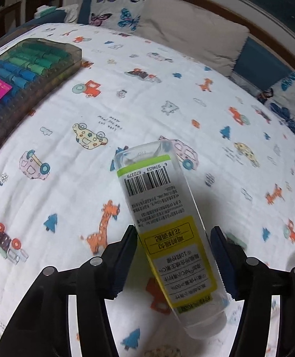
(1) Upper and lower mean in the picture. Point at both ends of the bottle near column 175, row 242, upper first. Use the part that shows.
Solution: column 140, row 144 and column 212, row 335
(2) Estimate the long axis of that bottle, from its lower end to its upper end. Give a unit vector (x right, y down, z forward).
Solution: (-0.31, -0.93, 0.21)
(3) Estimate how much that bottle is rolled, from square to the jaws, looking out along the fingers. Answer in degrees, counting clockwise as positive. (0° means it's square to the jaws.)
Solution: -22
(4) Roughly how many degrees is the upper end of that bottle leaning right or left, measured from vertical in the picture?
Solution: 21 degrees left
